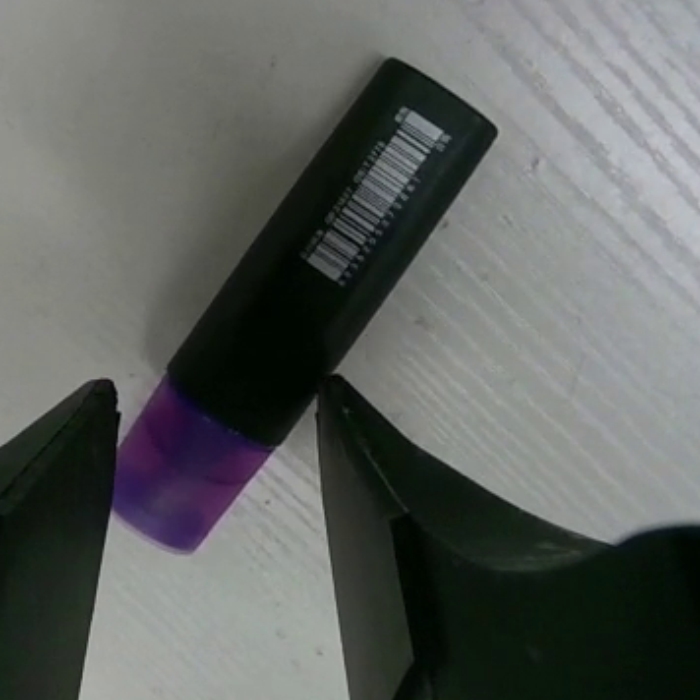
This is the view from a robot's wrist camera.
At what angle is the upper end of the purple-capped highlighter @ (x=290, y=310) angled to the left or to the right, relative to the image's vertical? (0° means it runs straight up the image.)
36° right
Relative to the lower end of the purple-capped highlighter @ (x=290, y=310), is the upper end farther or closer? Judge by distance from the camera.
closer
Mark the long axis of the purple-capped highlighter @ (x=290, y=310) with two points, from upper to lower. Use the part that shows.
(x=448, y=91) and (x=134, y=527)
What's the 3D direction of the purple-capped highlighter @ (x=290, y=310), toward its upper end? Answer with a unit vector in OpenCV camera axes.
(0.59, -0.78, -0.20)
